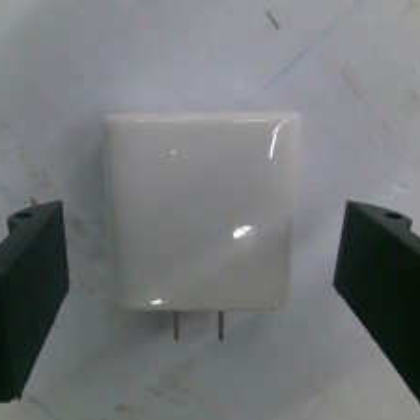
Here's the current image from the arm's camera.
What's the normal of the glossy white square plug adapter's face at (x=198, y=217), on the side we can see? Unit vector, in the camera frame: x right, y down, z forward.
(0.04, 0.22, -0.97)
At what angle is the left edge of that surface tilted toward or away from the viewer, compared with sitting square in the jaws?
Away by 3 deg
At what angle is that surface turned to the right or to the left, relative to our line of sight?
Right by 1 deg
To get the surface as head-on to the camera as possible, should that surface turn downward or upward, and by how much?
Turn it up by 14 deg
